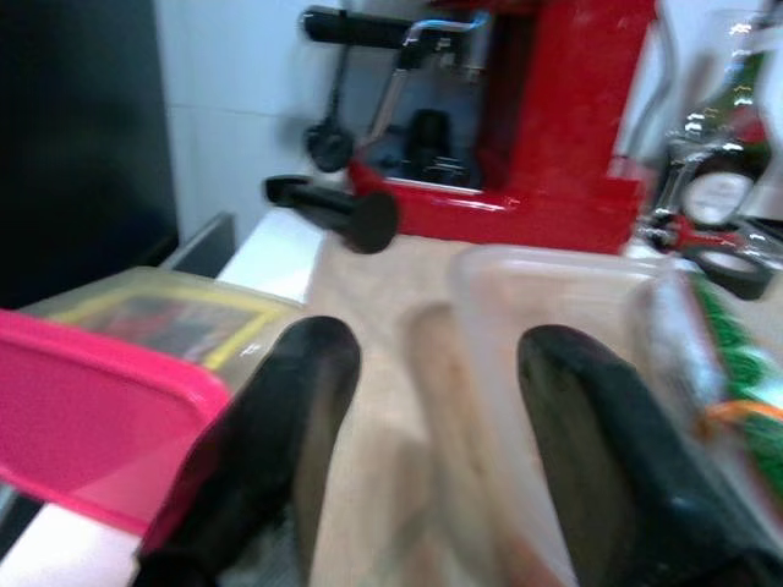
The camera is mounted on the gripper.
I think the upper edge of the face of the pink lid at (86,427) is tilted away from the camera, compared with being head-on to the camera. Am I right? no
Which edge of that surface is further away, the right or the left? the left edge
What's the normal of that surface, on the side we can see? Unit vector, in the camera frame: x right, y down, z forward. (-0.30, 0.34, -0.89)
